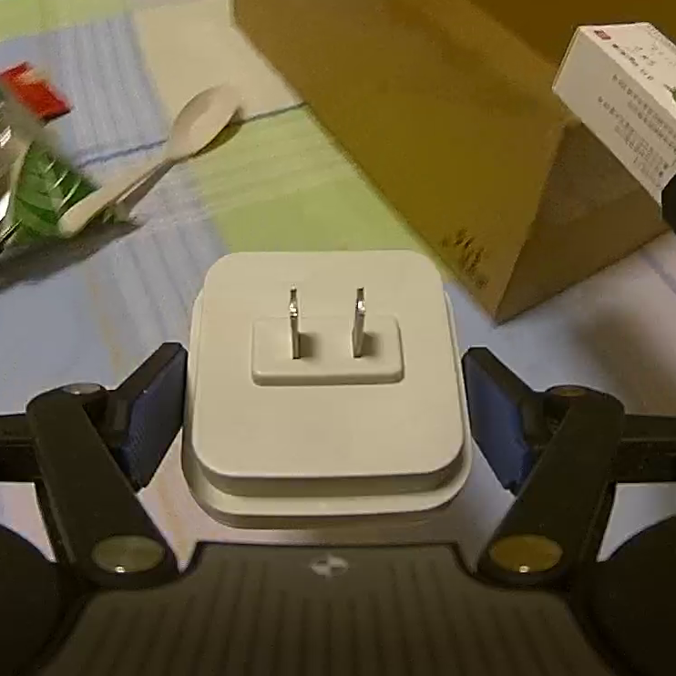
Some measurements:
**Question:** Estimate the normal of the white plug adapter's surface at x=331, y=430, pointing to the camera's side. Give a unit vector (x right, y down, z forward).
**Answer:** x=0.04, y=-0.47, z=-0.88

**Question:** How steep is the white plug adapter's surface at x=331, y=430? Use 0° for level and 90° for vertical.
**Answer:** 6 degrees

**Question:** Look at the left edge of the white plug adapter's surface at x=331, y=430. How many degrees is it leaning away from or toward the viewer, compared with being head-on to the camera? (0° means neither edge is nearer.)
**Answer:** 2 degrees toward the viewer

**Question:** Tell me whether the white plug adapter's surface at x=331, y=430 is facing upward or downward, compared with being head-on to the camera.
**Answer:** upward

